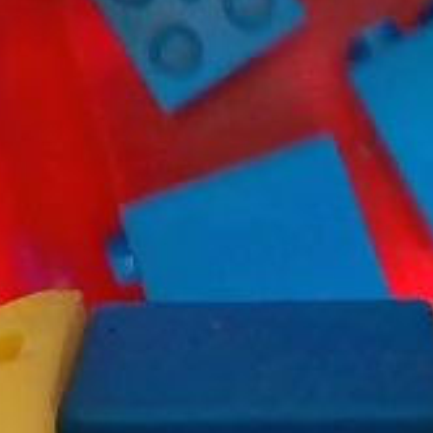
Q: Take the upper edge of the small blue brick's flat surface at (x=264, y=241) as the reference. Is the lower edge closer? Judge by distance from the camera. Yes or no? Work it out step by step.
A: Normal (right, down, forward): (-0.09, 0.13, -0.99)
Result: no
